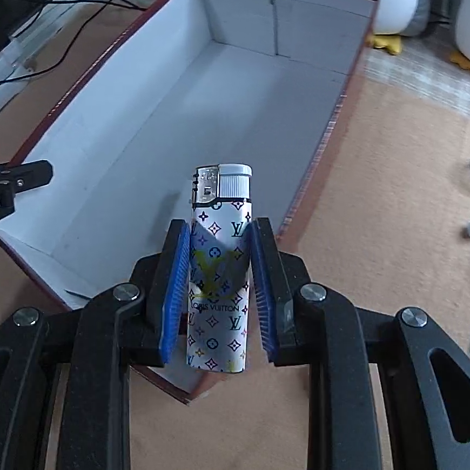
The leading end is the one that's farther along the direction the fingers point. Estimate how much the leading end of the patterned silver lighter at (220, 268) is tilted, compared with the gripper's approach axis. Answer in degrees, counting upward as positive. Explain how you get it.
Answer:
Ends: upper (226, 163); lower (213, 373)
Axis, lower to upper (right, down, forward): x=0.05, y=-1.00, z=0.07
Fingers: x=-0.05, y=-0.51, z=0.86
Result: 56
